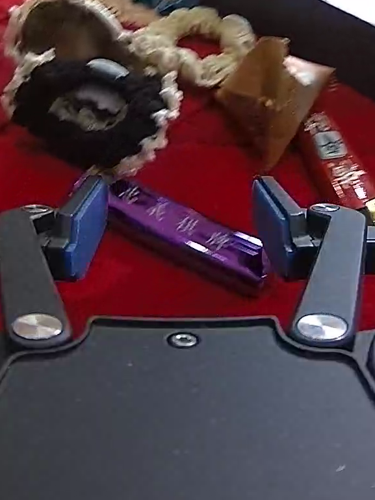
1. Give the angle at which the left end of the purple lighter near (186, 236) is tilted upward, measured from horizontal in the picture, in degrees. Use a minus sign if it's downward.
27
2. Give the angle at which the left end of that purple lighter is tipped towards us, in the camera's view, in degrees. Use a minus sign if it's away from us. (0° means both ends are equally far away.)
-12
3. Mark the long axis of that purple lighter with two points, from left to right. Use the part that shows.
(106, 192) and (267, 276)
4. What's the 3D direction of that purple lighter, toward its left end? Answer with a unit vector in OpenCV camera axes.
[-0.87, -0.46, 0.18]
